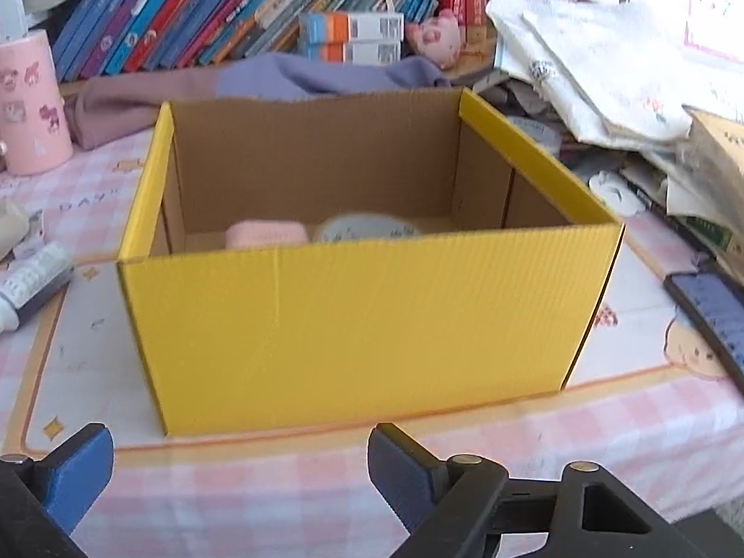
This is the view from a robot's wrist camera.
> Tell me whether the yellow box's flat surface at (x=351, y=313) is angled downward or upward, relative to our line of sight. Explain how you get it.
Normal (right, down, forward): x=0.23, y=0.60, z=-0.76
Result: Down
